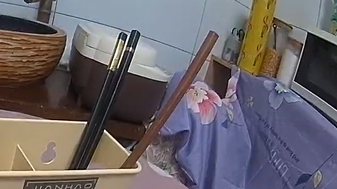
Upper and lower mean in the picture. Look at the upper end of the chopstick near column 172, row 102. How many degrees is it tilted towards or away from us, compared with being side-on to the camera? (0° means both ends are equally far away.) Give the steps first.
Ends: upper column 215, row 32; lower column 124, row 169
Axis, lower to upper (right, down, forward): [0.58, -0.80, 0.15]
Result: away from us by 8°

